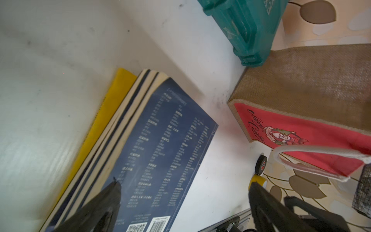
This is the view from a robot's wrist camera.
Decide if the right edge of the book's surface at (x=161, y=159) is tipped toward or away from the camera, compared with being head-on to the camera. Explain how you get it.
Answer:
Normal (right, down, forward): x=0.64, y=0.27, z=-0.72
Result: away
